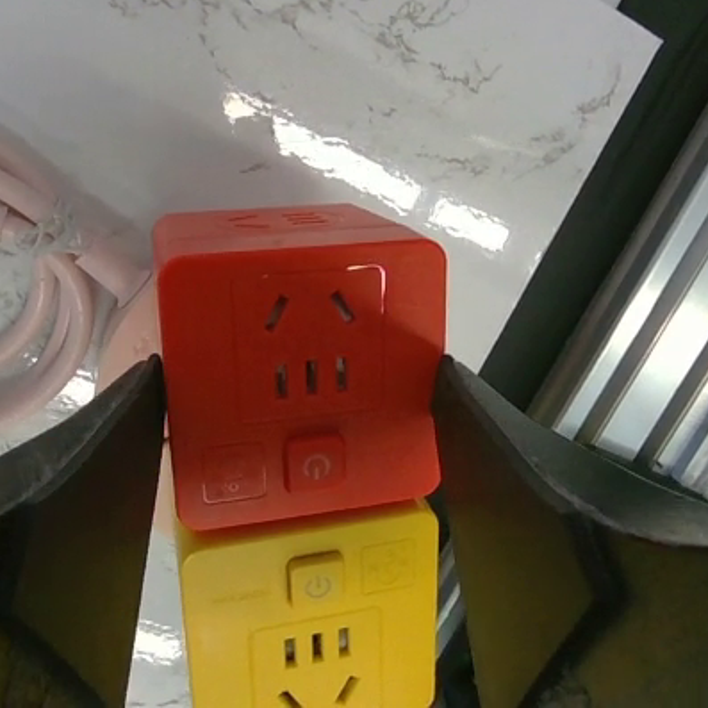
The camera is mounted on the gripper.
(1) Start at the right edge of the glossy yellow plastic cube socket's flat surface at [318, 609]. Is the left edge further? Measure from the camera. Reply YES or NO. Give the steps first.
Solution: Normal (right, down, forward): (0.30, 0.32, -0.90)
Result: NO
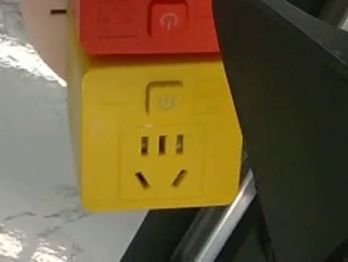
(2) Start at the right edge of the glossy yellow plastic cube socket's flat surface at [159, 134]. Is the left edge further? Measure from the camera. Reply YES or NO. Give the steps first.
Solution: Normal (right, down, forward): (0.21, 0.54, -0.82)
Result: NO
